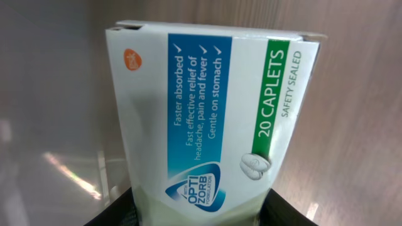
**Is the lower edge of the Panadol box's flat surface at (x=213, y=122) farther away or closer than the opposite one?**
farther away

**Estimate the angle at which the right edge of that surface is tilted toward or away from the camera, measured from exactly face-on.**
5° away from the camera

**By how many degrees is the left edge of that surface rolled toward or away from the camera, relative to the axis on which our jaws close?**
2° toward the camera

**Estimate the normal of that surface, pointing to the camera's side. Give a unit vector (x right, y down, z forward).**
[0.03, 0.36, -0.93]

